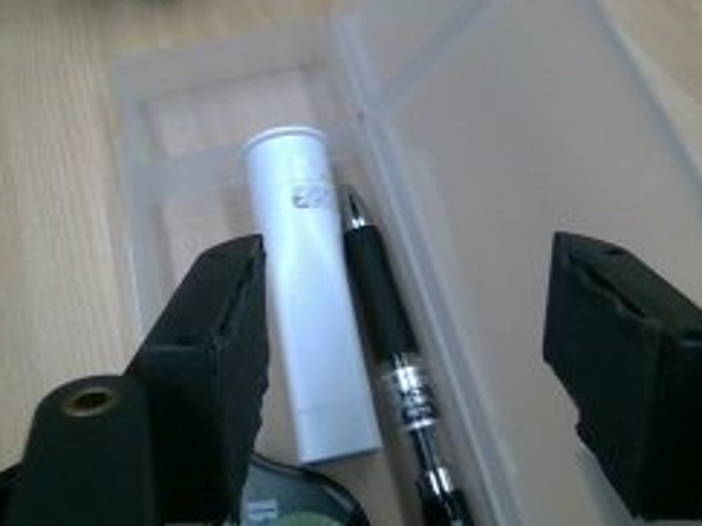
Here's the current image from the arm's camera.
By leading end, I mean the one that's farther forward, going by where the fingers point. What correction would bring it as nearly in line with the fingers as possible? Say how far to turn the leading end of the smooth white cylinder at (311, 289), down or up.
Turn it down by 51°.
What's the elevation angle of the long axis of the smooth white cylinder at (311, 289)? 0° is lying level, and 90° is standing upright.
4°.
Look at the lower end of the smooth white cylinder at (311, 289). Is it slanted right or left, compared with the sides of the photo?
Right.
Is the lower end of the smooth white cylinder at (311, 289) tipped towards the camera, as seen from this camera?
Yes.
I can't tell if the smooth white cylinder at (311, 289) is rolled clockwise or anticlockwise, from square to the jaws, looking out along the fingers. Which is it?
Anticlockwise.
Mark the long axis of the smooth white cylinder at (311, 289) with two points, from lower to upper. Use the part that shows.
(342, 456) and (281, 127)
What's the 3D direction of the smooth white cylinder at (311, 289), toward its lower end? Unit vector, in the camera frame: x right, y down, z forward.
[0.20, 0.93, -0.32]
